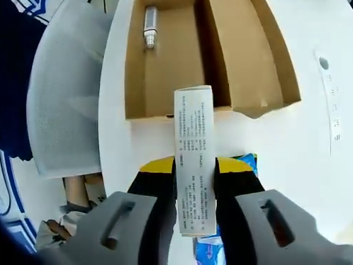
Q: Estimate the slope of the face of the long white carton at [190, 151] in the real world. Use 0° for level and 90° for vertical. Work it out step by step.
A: Normal (right, down, forward): x=-0.22, y=-0.08, z=-0.97
Up: x=-0.16, y=0.03, z=-0.99
Result: 7 degrees
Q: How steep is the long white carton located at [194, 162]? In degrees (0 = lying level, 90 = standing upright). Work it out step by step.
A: Ends: lower [196, 236]; upper [193, 86]
Axis, upper to lower (right, down, forward): x=0.00, y=1.00, z=-0.08
Up: x=-0.16, y=0.03, z=-0.99
Result: 6 degrees
